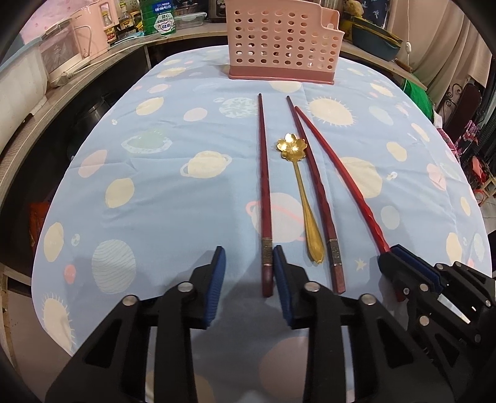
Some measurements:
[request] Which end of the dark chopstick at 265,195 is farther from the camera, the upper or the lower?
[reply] The upper end
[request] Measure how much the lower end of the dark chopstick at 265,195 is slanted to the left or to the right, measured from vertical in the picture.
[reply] 2 degrees to the right
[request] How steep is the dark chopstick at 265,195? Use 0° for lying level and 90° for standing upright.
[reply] 0 degrees
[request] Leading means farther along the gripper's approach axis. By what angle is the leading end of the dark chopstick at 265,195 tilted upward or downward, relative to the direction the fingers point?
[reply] 44 degrees upward
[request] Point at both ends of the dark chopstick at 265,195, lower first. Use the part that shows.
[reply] 267,297 and 259,93
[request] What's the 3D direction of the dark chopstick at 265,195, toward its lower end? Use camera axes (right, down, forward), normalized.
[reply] [-0.01, 0.86, -0.50]
